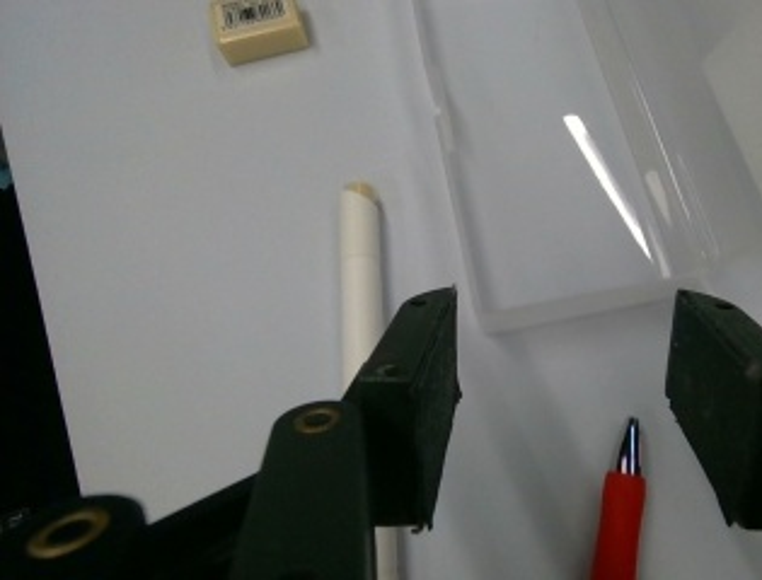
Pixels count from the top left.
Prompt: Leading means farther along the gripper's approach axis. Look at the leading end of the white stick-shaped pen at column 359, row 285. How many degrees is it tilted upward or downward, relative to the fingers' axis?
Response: 52 deg upward

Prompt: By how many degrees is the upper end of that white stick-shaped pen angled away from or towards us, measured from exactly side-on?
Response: 22 deg away from us

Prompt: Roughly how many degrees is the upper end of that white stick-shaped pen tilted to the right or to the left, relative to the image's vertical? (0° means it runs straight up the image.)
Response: 0 deg

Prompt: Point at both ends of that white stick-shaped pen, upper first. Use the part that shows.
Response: column 360, row 182 and column 359, row 389

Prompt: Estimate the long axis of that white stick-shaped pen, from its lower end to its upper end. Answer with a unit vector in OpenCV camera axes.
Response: [-0.01, -0.94, 0.35]

